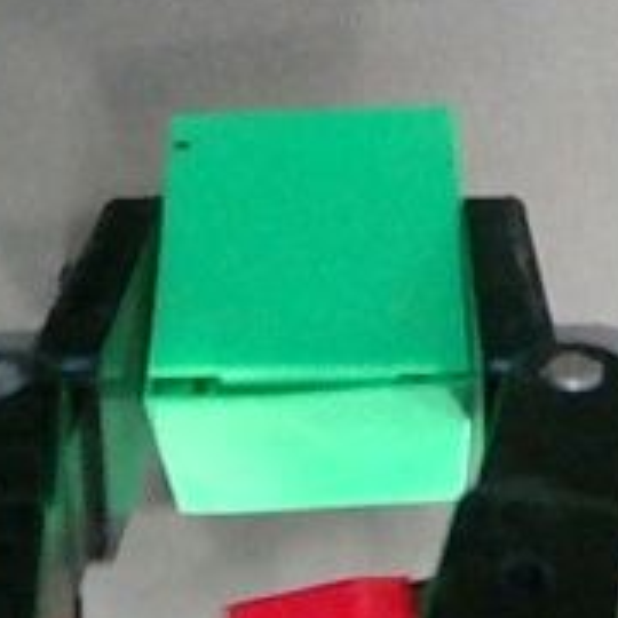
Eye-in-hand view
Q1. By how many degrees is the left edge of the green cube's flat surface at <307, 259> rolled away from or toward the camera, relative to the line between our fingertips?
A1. 0 degrees

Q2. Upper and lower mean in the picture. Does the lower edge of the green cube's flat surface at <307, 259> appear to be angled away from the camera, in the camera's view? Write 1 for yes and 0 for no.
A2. 0

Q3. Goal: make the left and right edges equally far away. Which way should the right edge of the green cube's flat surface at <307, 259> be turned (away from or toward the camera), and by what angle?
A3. turn it away from the camera by 5 degrees

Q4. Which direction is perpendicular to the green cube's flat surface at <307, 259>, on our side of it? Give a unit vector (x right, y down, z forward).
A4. (-0.07, -0.53, -0.85)

